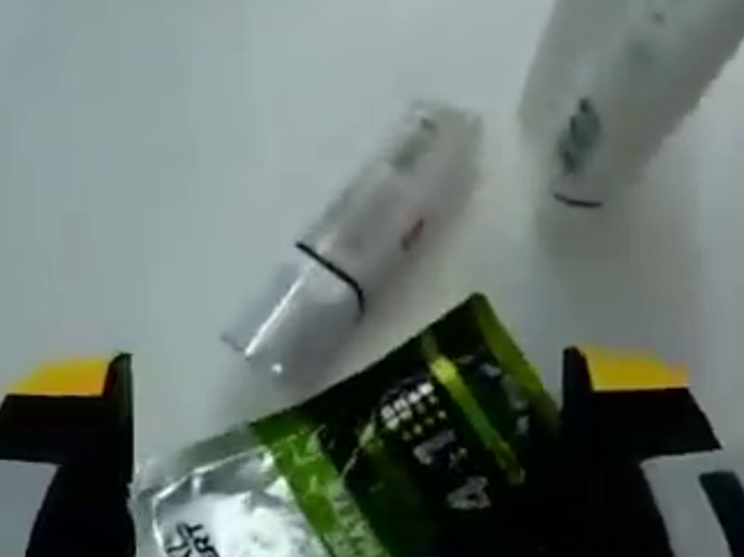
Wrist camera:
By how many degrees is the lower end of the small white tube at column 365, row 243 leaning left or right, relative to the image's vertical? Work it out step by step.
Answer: Ends: lower column 257, row 372; upper column 468, row 109
Result: 39 degrees left
